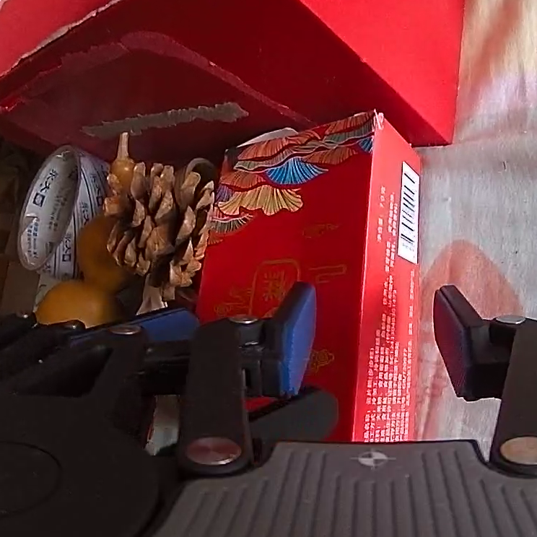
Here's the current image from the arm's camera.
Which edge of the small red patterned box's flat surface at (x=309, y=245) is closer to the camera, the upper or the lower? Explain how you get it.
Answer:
Normal (right, down, forward): x=-0.64, y=-0.24, z=-0.73
Result: lower
